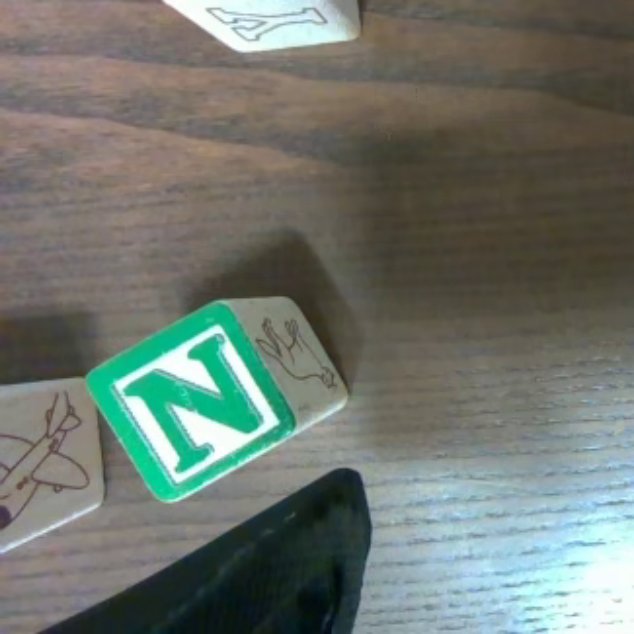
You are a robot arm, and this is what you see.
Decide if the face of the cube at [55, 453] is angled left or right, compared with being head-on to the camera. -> right
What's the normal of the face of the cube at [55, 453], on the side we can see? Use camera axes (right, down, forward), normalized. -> (0.93, -0.10, -0.36)
